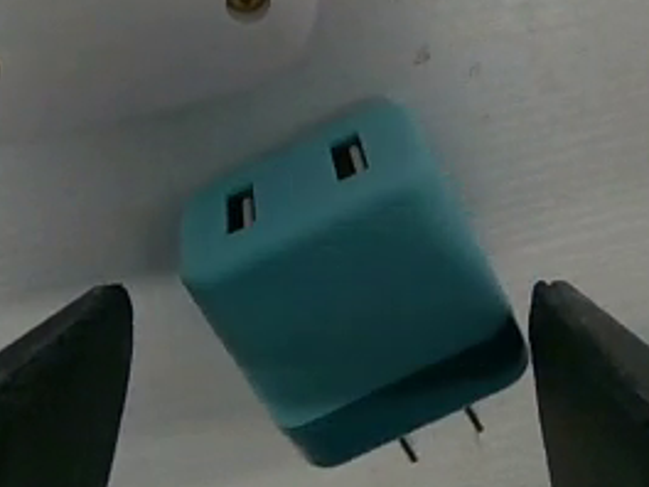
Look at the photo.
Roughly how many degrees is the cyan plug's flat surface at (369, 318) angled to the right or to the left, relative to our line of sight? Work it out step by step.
Normal (right, down, forward): x=0.05, y=0.48, z=-0.87
Result: 6 degrees right
